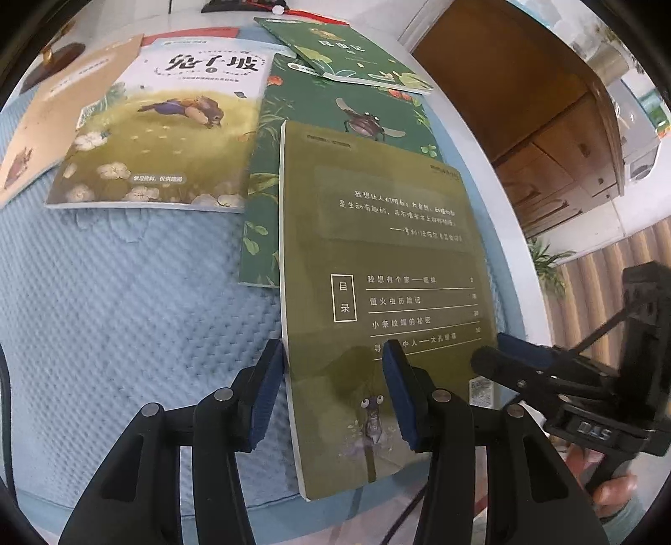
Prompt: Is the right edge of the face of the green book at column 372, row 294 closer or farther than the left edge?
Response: Farther

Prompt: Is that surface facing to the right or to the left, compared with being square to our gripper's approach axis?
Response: To the right

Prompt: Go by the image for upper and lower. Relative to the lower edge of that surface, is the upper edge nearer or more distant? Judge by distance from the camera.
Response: More distant

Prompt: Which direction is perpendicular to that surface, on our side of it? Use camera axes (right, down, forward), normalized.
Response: x=0.33, y=-0.27, z=-0.90

